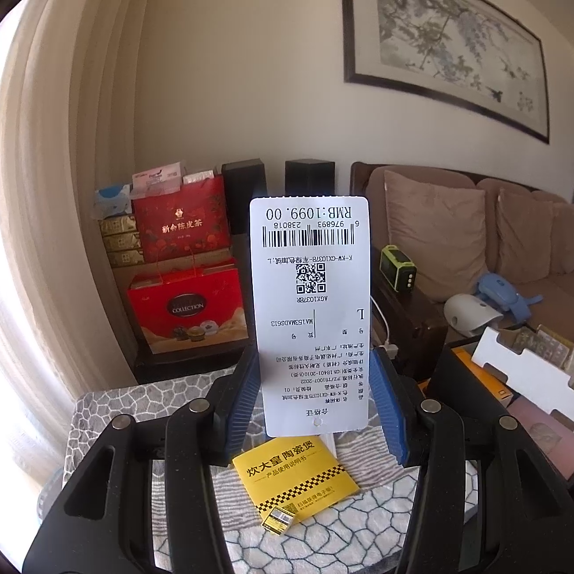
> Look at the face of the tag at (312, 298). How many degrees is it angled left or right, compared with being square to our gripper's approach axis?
6° right.
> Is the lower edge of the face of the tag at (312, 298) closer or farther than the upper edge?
Farther.
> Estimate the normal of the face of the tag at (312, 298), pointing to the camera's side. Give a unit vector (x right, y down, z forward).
(0.01, 0.12, -0.99)
